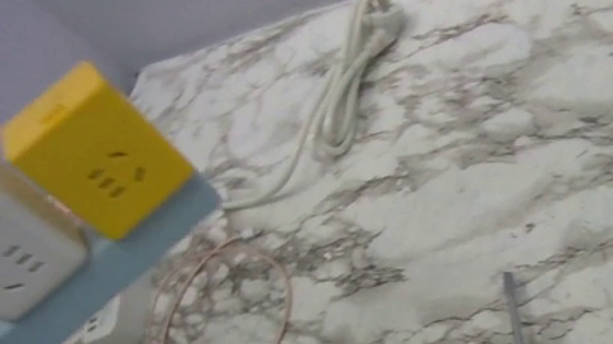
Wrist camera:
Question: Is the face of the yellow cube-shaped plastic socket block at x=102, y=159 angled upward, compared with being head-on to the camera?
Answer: no

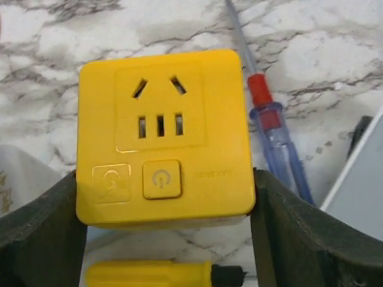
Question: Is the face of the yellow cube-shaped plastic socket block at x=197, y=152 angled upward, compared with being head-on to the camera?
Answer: yes

